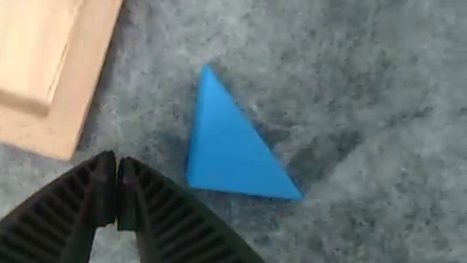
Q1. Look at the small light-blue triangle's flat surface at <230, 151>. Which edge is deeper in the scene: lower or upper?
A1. lower

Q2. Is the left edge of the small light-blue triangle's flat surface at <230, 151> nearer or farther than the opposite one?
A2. nearer

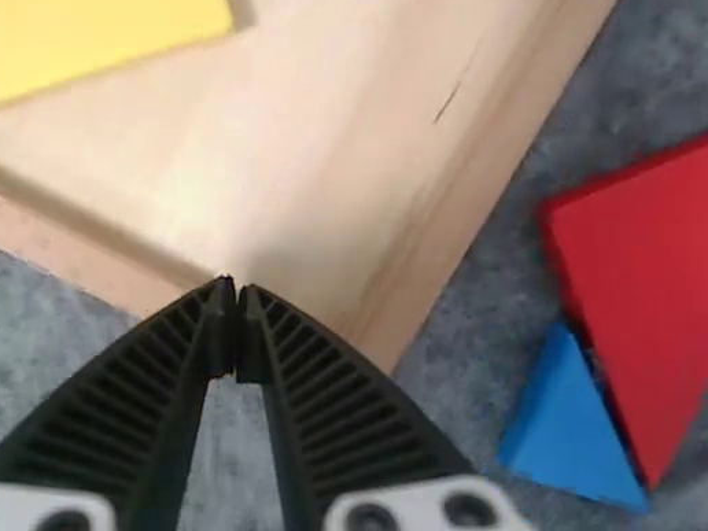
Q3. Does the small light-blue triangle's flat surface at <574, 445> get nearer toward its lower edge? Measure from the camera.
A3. no

